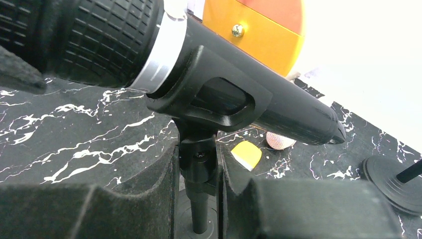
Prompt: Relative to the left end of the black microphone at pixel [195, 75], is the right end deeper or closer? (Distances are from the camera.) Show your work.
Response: Ends: right [348, 133]; left [0, 3]
Axis, left to right (right, down, forward): (0.78, 0.18, 0.60)
Result: Deeper

